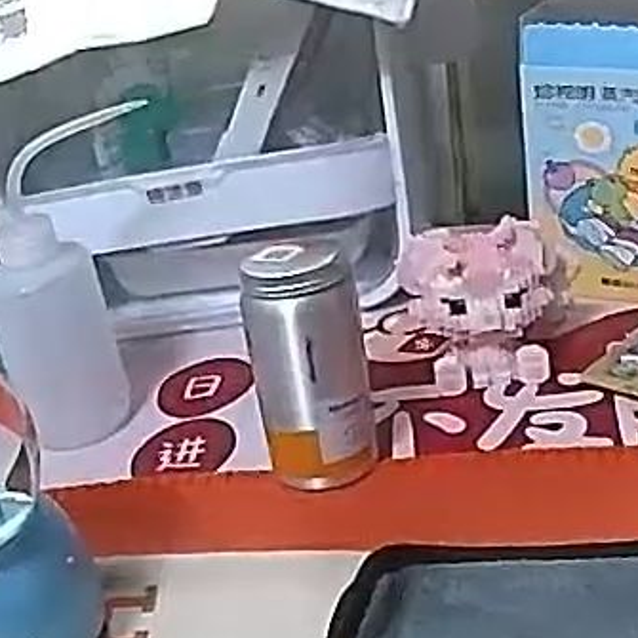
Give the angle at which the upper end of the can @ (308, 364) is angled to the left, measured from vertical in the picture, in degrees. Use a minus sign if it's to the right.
8
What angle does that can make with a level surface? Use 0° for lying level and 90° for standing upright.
83 degrees
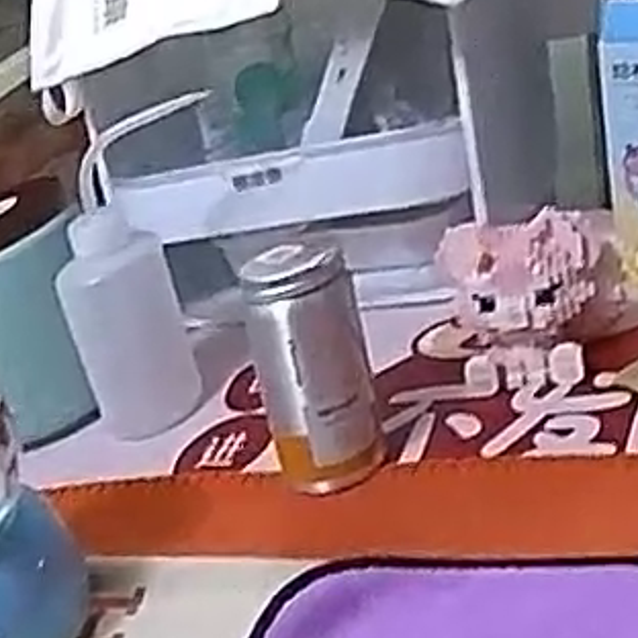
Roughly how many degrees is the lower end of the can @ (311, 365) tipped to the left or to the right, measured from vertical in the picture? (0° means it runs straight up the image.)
12 degrees to the right
